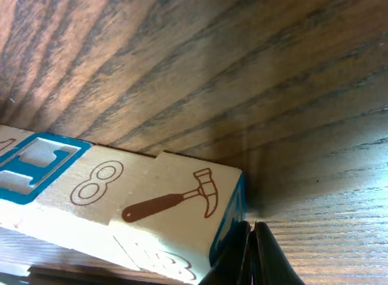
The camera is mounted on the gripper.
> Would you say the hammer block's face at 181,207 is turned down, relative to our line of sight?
no
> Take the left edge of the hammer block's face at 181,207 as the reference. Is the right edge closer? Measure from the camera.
yes
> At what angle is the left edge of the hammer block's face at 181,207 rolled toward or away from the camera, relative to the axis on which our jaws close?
2° away
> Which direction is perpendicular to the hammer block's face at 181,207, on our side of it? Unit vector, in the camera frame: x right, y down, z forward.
(-0.20, -0.70, -0.69)
